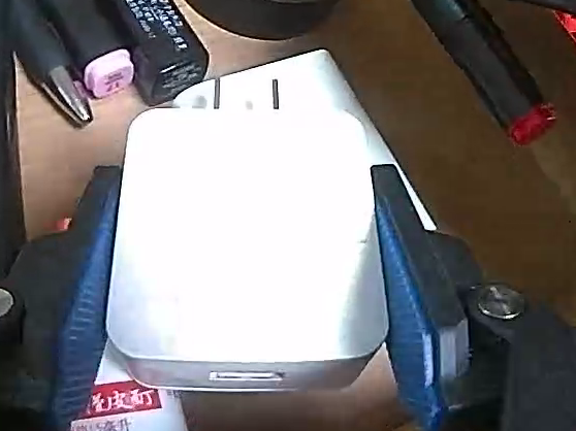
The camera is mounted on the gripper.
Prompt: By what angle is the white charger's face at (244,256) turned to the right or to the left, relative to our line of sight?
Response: 2 degrees right.

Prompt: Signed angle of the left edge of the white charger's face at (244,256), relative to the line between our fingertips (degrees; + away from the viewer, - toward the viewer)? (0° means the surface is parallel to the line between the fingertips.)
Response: -1

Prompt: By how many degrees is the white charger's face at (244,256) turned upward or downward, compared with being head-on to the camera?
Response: 16 degrees up.

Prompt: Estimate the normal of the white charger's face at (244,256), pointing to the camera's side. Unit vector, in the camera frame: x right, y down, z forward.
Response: x=0.10, y=-0.34, z=-0.93

